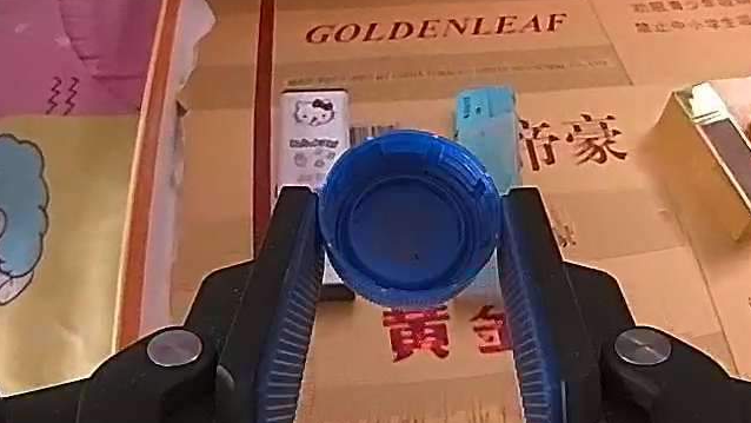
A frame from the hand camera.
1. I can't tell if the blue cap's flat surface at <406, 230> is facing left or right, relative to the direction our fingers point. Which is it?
right
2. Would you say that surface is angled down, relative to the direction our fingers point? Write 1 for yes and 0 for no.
0
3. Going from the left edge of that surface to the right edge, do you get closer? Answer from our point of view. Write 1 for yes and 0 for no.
0
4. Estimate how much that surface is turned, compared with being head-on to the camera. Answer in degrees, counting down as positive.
1
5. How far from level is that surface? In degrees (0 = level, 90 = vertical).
33 deg
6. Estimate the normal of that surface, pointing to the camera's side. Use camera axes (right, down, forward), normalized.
(0.11, -0.01, -0.99)
